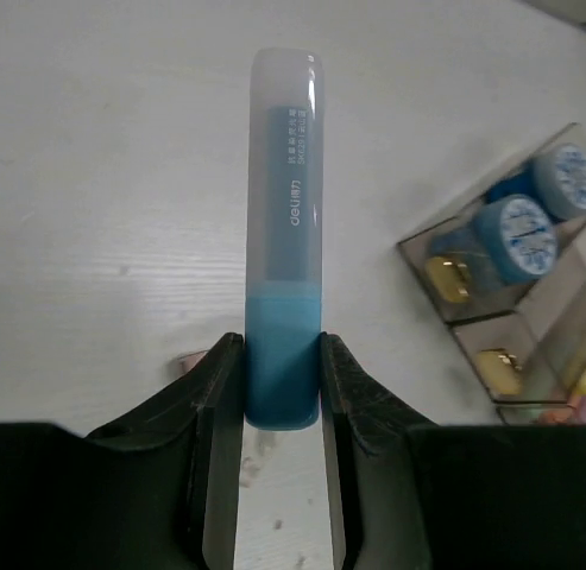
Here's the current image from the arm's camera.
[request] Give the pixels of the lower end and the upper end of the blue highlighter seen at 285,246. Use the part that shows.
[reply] 281,429 and 289,49
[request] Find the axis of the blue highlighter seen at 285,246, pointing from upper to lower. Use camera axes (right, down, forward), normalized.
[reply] (-0.02, 0.99, -0.11)
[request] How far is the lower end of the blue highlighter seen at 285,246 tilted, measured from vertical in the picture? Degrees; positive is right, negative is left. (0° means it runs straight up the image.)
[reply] -1
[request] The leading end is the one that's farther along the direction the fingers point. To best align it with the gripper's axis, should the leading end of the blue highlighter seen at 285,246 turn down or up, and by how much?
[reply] turn it 33° down
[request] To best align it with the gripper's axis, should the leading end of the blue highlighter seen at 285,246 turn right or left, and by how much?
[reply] turn it 2° left
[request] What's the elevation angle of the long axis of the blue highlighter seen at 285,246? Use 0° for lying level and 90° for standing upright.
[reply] 9°
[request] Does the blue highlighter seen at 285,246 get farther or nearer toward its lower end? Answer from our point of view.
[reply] nearer
